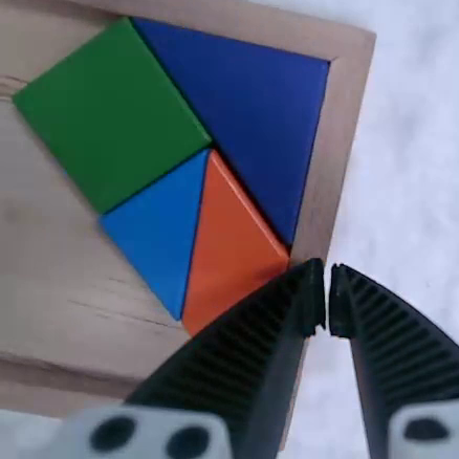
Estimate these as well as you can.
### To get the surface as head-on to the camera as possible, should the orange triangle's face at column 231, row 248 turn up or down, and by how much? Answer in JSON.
{"turn": "up", "degrees": 16}

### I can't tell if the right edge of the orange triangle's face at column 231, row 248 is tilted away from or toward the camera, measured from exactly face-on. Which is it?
Toward

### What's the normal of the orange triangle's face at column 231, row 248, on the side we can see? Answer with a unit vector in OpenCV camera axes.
x=-0.20, y=0.23, z=-0.95

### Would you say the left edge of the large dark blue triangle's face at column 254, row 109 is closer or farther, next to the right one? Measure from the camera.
Farther

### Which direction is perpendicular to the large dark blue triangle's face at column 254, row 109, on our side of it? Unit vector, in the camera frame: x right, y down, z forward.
x=-0.21, y=0.21, z=-0.95

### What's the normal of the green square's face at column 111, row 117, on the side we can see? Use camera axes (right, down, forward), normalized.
x=-0.25, y=0.22, z=-0.94

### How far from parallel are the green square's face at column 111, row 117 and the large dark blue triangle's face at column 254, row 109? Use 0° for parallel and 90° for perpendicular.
2°

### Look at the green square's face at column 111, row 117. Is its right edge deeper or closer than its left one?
Closer

